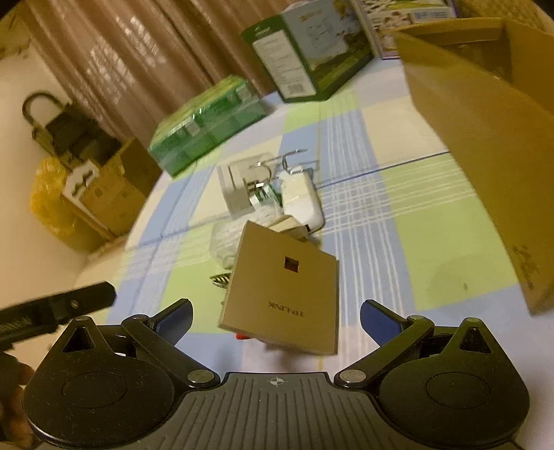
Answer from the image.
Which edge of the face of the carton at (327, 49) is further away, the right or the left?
The right edge.

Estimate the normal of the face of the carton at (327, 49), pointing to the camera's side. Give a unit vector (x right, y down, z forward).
x=0.65, y=0.26, z=-0.72

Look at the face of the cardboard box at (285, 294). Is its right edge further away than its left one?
Yep.

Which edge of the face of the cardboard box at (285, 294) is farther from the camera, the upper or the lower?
The upper edge.

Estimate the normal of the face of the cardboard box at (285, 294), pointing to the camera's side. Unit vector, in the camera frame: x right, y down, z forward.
x=0.39, y=-0.53, z=-0.75

